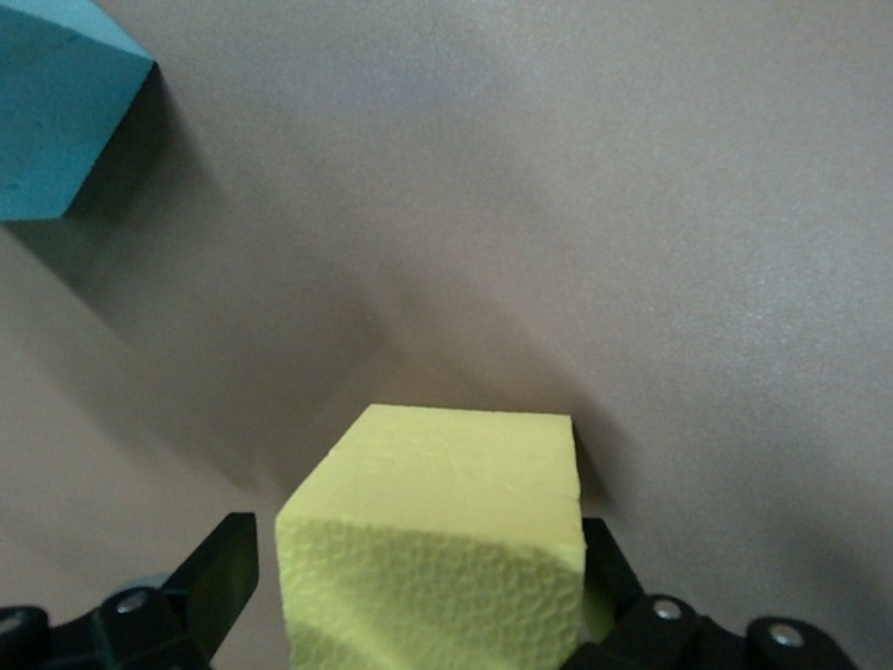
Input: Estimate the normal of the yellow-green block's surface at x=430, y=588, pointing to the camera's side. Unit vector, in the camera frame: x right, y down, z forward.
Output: (-0.14, 0.20, -0.97)
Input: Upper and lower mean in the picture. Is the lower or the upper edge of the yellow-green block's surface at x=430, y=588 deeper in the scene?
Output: the lower edge
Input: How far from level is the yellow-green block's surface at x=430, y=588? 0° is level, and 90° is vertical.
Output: 3°
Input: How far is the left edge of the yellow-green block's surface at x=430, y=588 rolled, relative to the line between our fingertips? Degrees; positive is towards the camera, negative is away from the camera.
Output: -8
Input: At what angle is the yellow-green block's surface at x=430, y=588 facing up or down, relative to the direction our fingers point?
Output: down by 7°
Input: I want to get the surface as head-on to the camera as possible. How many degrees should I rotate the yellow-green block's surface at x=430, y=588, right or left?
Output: turn it right by 12°
